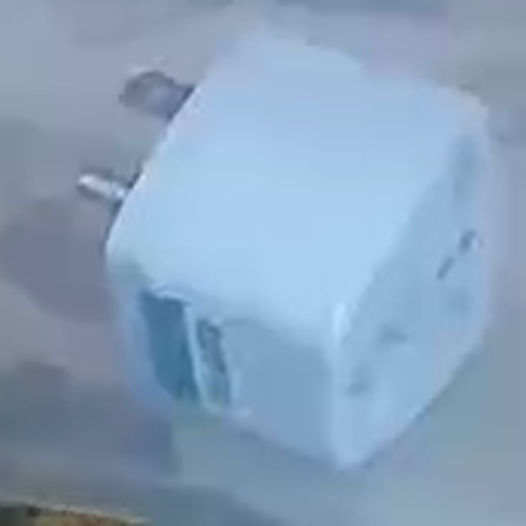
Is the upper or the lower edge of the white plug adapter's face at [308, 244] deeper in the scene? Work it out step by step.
Normal (right, down, forward): x=-0.16, y=0.54, z=-0.83
Result: Lower.
